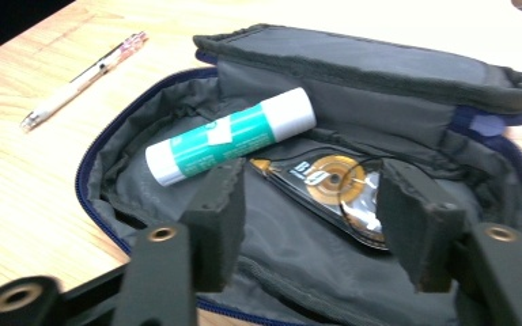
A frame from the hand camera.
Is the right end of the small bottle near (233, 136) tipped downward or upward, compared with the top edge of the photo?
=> Up.
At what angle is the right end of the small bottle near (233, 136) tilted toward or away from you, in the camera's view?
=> Toward by 6 degrees.
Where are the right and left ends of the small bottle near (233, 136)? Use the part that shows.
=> (310, 106) and (150, 169)
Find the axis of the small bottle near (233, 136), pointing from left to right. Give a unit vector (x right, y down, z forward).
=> [0.93, -0.37, -0.05]
